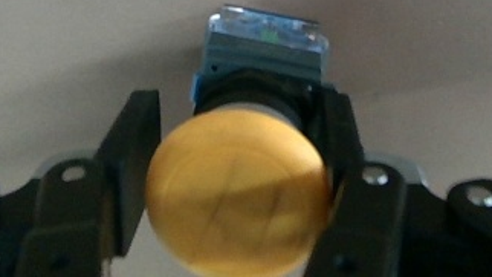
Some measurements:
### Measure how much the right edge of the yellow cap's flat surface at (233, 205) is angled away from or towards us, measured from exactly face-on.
towards by 5 degrees

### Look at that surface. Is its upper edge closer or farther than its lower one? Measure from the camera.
closer

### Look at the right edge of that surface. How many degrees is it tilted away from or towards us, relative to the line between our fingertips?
towards by 1 degree

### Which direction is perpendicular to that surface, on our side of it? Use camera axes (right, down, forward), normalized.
(-0.06, 0.42, -0.90)

